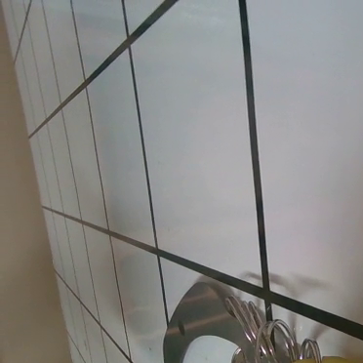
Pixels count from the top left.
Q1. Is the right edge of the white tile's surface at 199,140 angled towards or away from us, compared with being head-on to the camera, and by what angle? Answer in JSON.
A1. {"direction": "towards", "degrees": 65}

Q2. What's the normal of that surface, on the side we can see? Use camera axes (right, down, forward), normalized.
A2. (-0.92, 0.10, -0.37)

